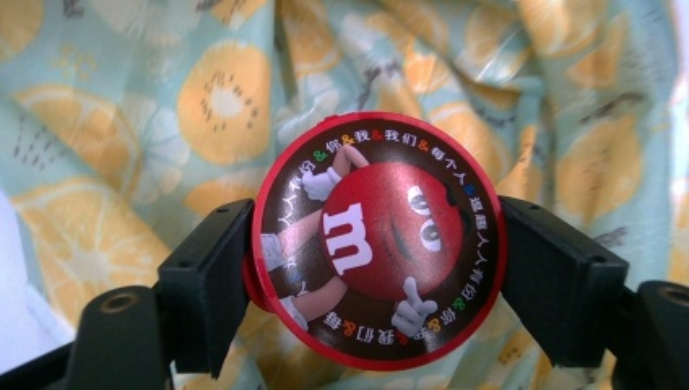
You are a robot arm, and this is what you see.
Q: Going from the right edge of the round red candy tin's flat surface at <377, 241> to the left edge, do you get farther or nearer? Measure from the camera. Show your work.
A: Normal (right, down, forward): [0.08, -0.13, -0.99]
Result: nearer
